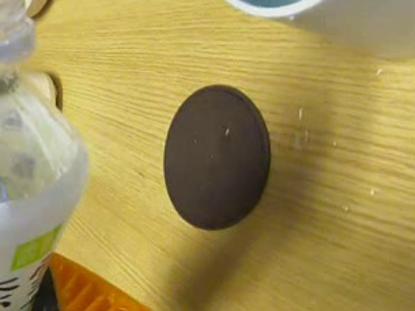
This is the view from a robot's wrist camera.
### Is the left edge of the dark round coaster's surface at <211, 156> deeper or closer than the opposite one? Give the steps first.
Normal (right, down, forward): x=-0.69, y=0.01, z=-0.73
Result: Deeper

